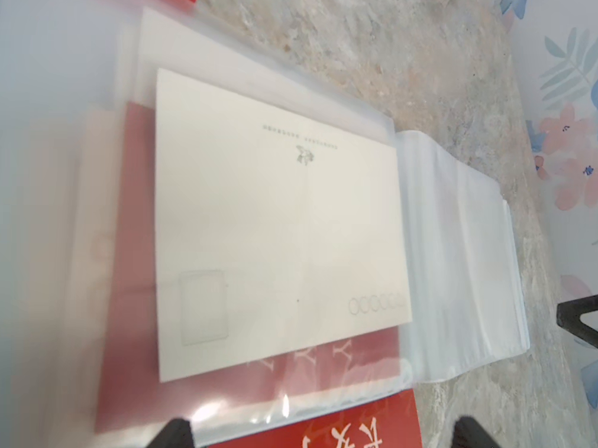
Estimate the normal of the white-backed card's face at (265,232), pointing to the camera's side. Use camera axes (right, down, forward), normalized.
[0.66, -0.19, -0.72]

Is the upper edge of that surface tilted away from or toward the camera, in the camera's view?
Away.

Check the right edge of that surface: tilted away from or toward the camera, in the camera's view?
Away.

